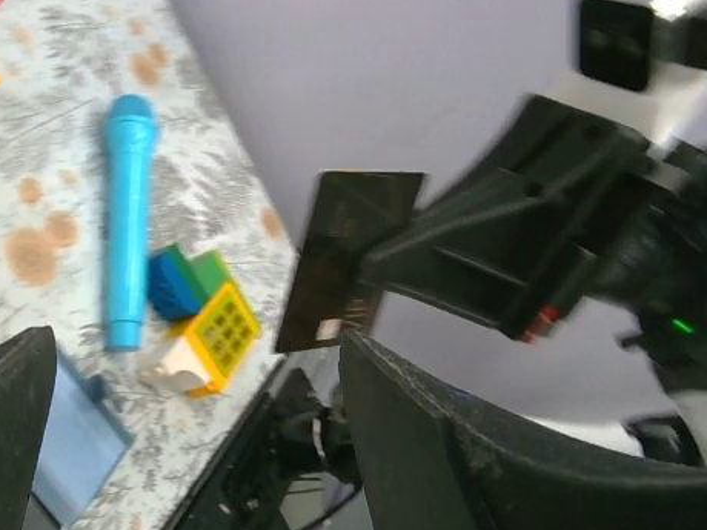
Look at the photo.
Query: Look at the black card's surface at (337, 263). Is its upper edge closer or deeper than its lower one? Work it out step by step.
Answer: Normal (right, down, forward): x=0.54, y=0.47, z=-0.70
Result: closer
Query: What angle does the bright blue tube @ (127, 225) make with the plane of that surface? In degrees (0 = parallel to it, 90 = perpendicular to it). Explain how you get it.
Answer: Ends: lower (126, 351); upper (129, 95)
Axis, upper to lower (right, down, forward): x=0.11, y=0.94, z=-0.32
Other normal: x=0.54, y=0.47, z=-0.70
Result: 47°
